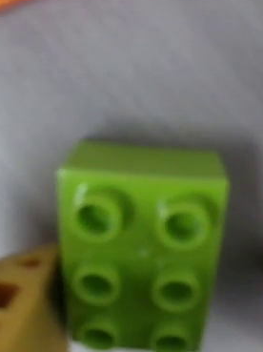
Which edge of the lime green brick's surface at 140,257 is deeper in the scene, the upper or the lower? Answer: The lower edge.
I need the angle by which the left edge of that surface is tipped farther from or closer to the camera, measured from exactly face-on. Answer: Farther from the camera by 5°.
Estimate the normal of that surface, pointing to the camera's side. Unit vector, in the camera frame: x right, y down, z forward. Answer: x=-0.09, y=0.35, z=-0.93
